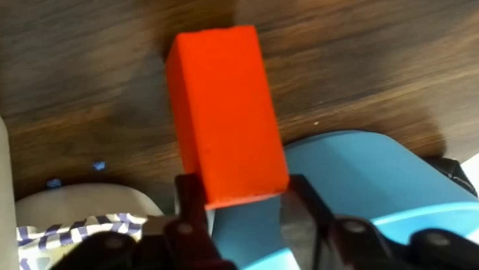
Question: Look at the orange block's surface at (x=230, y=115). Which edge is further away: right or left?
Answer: Right.

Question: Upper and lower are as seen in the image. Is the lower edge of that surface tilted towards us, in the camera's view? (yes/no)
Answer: Yes.

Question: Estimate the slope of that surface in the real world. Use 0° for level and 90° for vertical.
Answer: 81°.

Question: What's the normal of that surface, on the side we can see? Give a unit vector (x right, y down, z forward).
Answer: [0.31, -0.38, -0.87]

